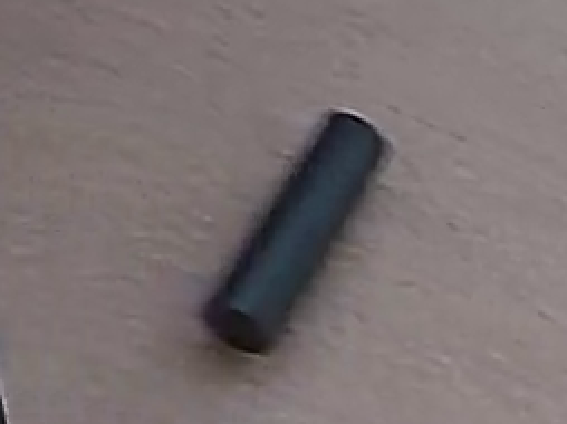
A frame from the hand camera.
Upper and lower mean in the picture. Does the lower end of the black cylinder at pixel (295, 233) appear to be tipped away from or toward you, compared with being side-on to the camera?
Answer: Toward.
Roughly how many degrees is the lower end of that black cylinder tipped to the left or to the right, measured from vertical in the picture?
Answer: 31° left.
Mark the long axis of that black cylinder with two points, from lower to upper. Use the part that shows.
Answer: (226, 345) and (362, 119)
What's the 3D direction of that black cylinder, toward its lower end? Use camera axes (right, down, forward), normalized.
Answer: (-0.47, 0.76, -0.45)
